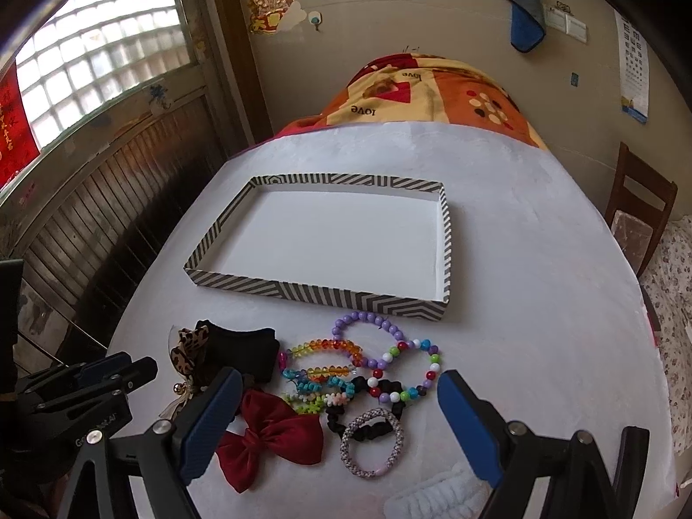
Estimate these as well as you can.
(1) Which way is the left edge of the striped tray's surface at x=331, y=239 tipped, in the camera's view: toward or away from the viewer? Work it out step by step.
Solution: Normal (right, down, forward): x=-0.09, y=-0.67, z=-0.73
Result: away from the viewer
